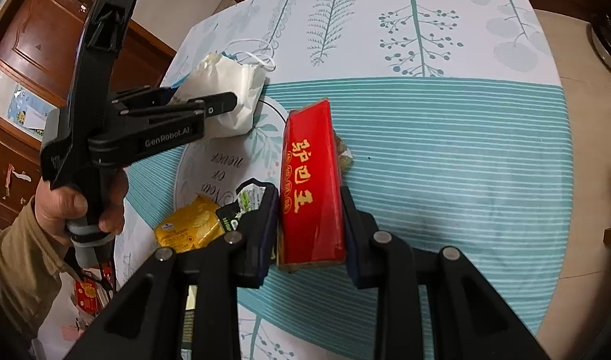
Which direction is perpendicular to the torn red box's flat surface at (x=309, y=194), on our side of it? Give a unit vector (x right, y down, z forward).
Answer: [-0.41, -0.40, -0.82]
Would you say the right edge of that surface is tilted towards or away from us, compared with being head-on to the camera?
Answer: towards us
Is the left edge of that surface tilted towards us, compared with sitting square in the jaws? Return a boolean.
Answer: false
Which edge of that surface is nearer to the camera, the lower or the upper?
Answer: the lower edge
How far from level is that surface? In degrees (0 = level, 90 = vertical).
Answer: 12 deg
